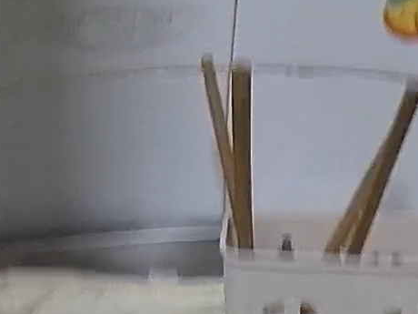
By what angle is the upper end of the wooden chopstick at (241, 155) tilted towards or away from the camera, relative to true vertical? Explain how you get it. Ends: upper (241, 62); lower (244, 249)
Axis, lower to upper (right, down, forward): [-0.07, -0.80, -0.59]
Up: [-0.01, -0.97, -0.24]
Result: towards by 23 deg
